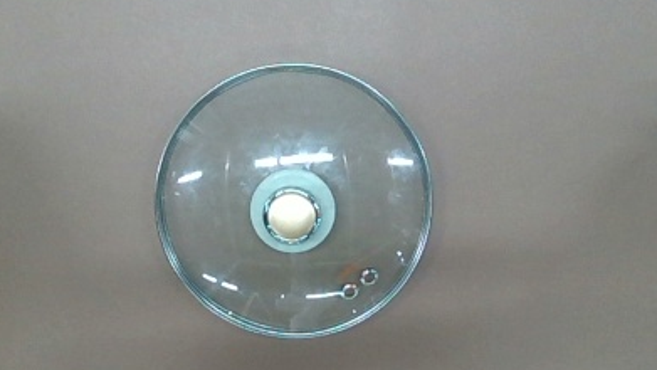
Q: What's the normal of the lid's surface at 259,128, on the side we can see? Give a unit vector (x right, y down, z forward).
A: x=0.02, y=0.10, z=-0.99
